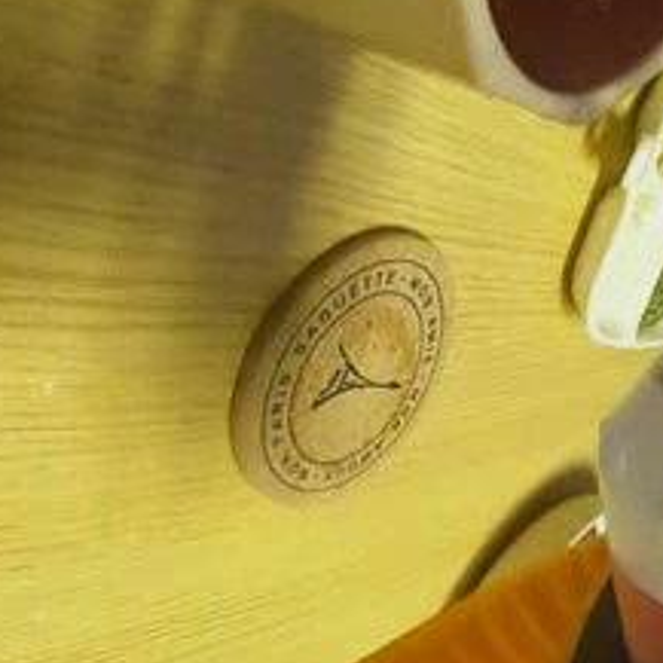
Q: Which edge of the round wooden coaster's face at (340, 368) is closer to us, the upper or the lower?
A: upper
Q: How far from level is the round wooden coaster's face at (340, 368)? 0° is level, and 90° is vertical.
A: 4 degrees
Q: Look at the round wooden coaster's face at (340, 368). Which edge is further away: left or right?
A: right
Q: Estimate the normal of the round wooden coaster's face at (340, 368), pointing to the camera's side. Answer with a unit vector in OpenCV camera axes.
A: x=0.71, y=0.31, z=-0.63
